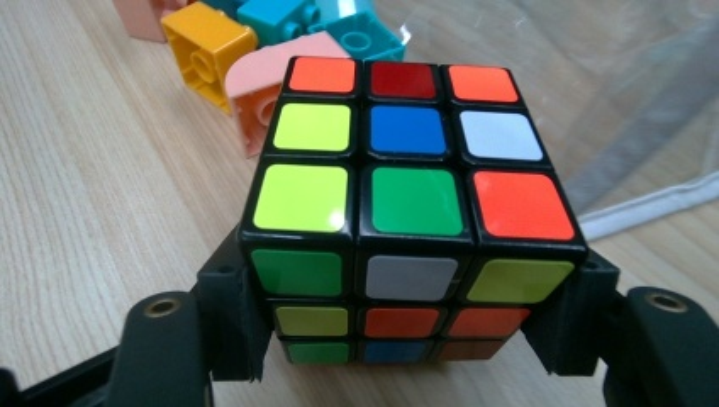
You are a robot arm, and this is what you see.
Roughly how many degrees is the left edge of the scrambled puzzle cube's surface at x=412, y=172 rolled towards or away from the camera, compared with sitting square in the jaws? Towards by 1 deg
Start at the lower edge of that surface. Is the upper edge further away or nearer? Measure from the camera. Further away
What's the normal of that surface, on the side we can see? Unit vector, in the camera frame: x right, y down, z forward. [0.03, -0.61, -0.79]
